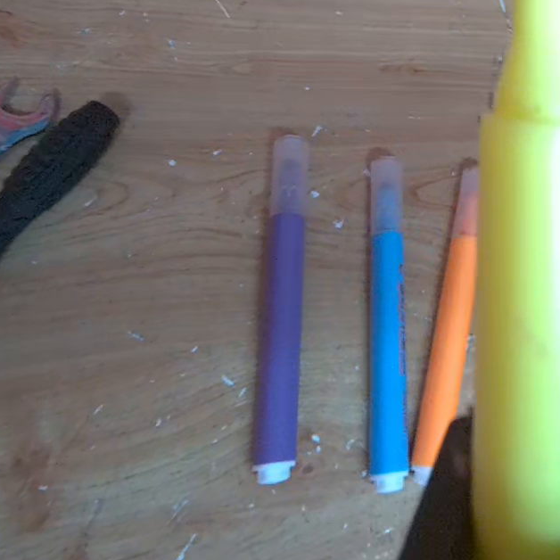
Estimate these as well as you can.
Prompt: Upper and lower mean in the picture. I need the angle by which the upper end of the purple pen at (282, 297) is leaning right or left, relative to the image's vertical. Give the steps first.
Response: Ends: upper (292, 134); lower (271, 484)
Result: 3° right

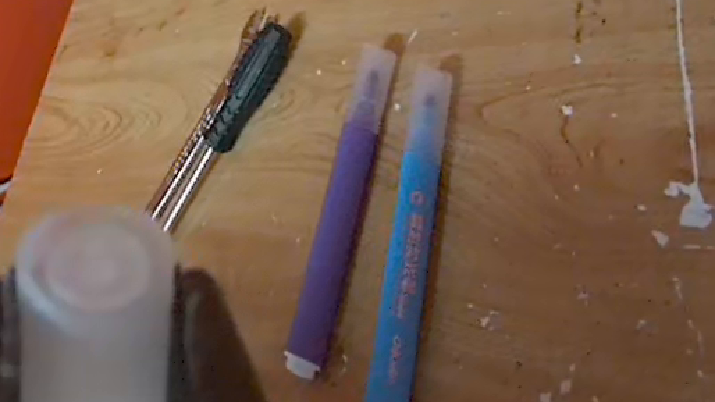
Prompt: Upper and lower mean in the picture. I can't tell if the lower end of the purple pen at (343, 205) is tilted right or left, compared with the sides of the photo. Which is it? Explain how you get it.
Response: Ends: lower (301, 377); upper (380, 47)
Result: Left

